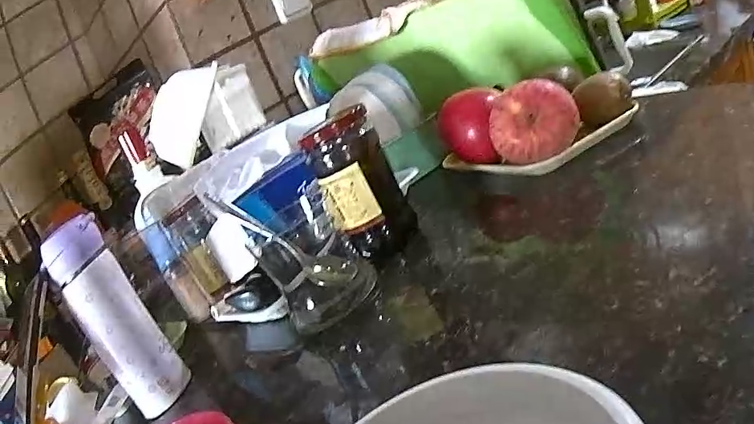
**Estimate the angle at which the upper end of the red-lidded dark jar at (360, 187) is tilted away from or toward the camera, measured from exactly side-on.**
8° toward the camera

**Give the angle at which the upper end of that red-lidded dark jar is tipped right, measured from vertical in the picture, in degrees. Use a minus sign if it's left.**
-26

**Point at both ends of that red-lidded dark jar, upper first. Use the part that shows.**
(328, 119) and (394, 255)

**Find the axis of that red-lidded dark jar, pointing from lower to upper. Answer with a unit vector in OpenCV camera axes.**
(-0.46, -0.87, -0.18)

